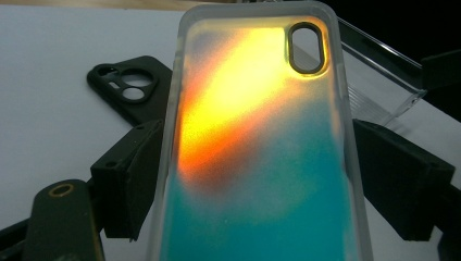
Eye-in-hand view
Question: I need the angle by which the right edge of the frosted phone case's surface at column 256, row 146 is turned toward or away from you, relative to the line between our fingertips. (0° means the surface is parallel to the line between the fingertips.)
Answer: toward by 5 degrees

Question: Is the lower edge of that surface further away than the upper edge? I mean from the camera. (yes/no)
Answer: no

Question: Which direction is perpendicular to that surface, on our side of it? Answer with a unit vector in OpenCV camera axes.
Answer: (-0.08, -0.26, -0.96)

